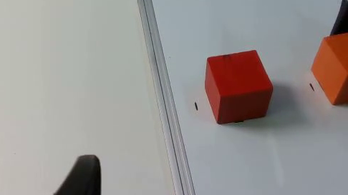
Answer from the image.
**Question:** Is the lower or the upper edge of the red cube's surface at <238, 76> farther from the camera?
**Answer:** Upper

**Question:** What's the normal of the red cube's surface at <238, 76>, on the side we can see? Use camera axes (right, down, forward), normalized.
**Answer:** [0.01, -0.59, -0.80]

